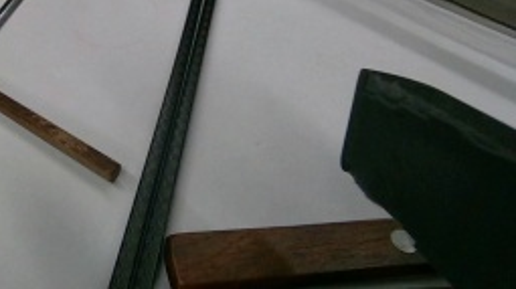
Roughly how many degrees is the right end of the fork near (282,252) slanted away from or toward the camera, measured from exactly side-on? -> Away by 17°
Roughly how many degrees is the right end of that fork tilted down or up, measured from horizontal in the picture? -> Up by 2°
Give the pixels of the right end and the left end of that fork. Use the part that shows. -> (422,246) and (164,257)
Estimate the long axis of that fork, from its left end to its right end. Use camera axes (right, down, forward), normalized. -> x=0.96, y=-0.10, z=0.26
